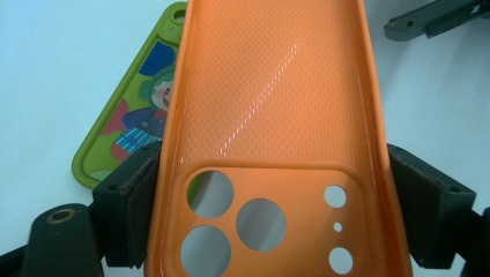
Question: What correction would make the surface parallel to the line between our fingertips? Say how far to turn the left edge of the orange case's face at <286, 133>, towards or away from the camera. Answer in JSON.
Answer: {"turn": "towards", "degrees": 1}

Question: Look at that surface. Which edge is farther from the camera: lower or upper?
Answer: the upper edge

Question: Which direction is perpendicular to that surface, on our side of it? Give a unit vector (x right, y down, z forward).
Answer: (-0.01, -0.36, -0.93)

